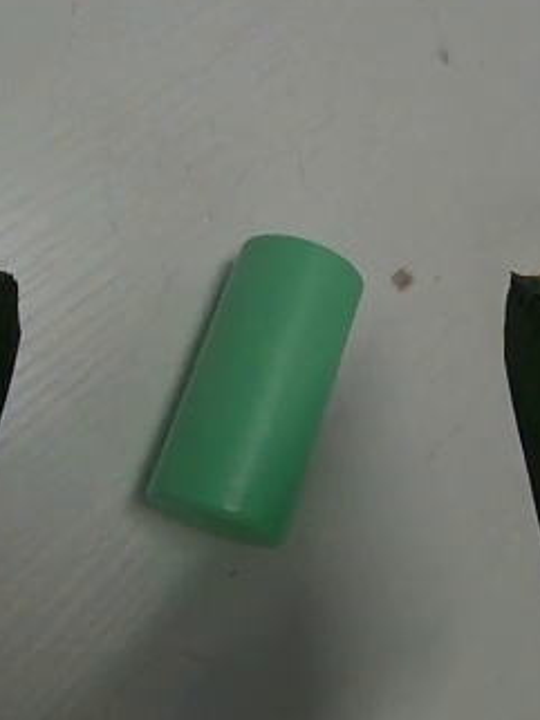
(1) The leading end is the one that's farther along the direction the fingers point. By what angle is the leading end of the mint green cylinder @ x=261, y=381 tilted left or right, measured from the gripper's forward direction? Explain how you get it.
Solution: Ends: upper x=307, y=239; lower x=211, y=532
Axis, lower to upper (right, down, forward): (0.30, -0.91, 0.28)
Fingers: (0.02, -0.88, 0.48)
Result: Right by 17°.
